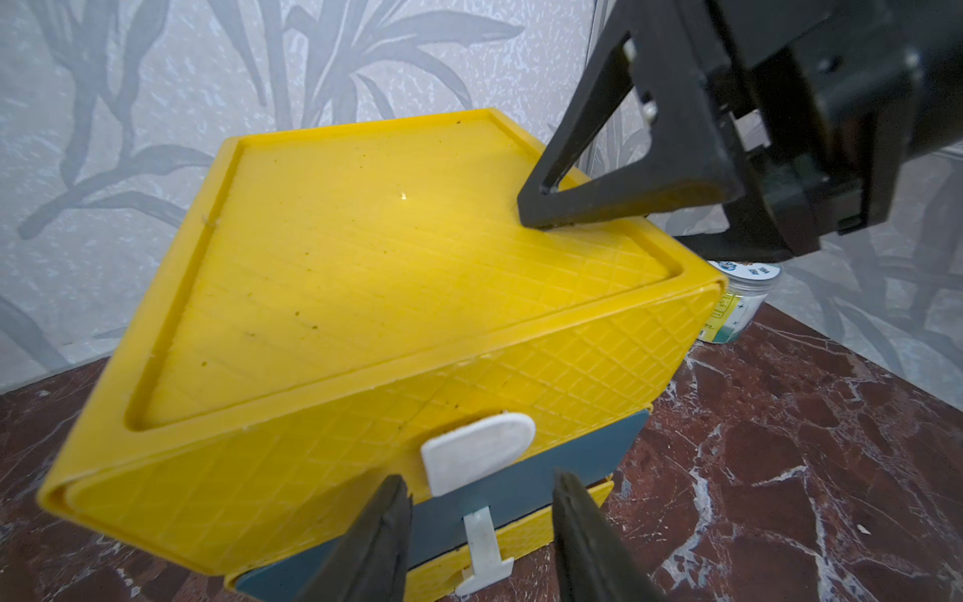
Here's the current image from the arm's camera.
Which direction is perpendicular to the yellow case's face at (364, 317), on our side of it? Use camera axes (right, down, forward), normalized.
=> [0.02, -0.74, -0.68]
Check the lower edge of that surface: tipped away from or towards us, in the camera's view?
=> Towards.
